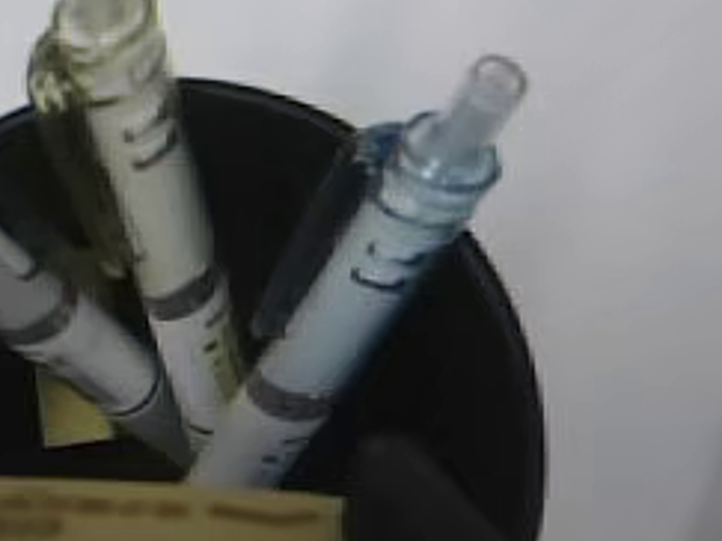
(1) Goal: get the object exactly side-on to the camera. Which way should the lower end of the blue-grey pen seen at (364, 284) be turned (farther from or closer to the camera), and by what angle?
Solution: turn it closer to the camera by 50 deg
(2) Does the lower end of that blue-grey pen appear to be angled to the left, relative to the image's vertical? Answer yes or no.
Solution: yes
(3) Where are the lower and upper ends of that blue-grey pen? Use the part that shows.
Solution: (217, 500) and (516, 64)
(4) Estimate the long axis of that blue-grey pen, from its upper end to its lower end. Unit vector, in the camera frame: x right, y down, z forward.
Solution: (-0.37, 0.56, 0.74)
